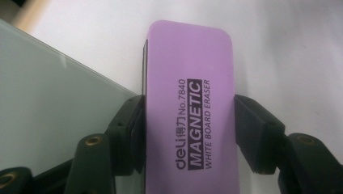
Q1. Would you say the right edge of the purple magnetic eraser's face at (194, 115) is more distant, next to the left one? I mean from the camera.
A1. Yes

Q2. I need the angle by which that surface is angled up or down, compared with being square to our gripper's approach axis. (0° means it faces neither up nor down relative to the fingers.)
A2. 26 deg up

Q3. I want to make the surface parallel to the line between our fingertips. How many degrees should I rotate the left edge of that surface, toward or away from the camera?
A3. Turn it 14 deg away from the camera

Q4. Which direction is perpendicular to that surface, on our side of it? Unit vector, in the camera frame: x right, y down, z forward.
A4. x=0.24, y=-0.15, z=-0.96

